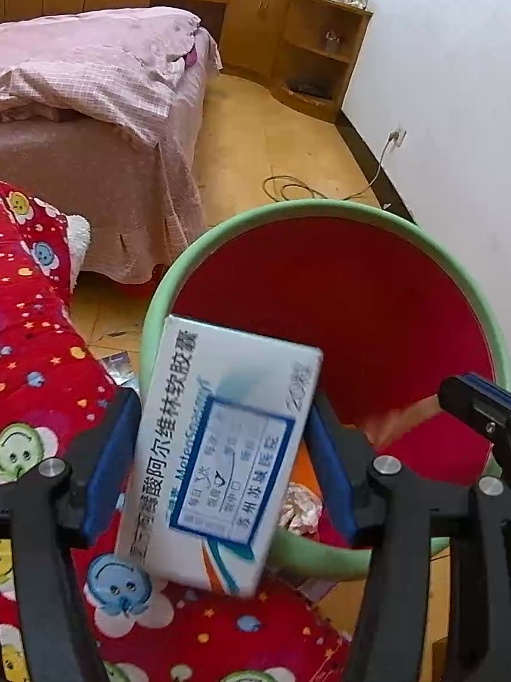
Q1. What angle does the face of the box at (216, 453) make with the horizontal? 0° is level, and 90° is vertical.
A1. 22°

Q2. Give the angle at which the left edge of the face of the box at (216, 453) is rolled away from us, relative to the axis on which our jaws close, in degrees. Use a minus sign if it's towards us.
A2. 6

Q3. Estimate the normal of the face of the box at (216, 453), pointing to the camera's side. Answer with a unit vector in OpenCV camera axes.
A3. x=-0.01, y=-0.29, z=-0.96

